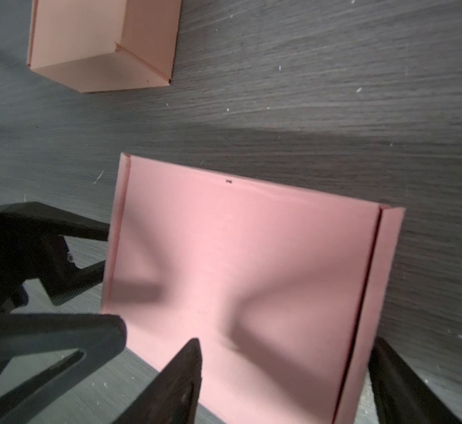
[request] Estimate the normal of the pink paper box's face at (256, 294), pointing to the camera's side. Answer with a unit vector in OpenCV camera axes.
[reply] x=-0.63, y=-0.04, z=-0.77
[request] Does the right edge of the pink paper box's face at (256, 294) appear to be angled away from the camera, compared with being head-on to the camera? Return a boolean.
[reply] False
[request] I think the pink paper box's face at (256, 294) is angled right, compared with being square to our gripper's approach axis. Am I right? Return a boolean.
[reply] False
